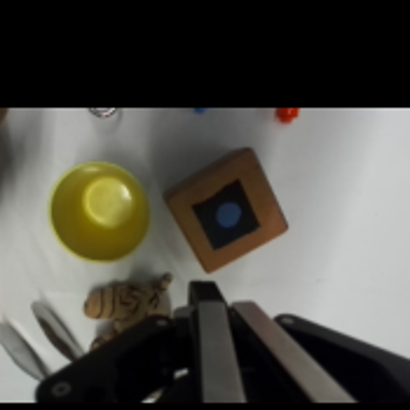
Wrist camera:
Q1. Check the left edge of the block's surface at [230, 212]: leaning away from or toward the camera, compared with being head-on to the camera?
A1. toward the camera

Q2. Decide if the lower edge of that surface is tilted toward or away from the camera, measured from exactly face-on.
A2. away from the camera

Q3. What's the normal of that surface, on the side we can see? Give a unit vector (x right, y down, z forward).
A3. [0.20, 0.12, -0.97]

